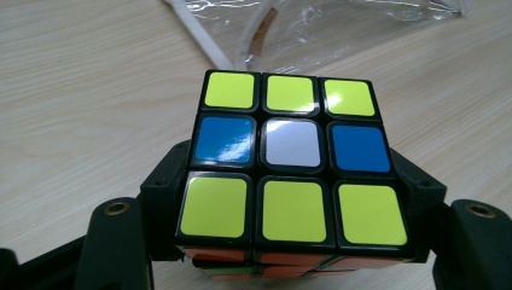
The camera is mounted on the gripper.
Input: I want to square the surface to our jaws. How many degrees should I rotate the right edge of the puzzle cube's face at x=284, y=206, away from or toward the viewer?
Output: turn it 3 degrees toward the viewer
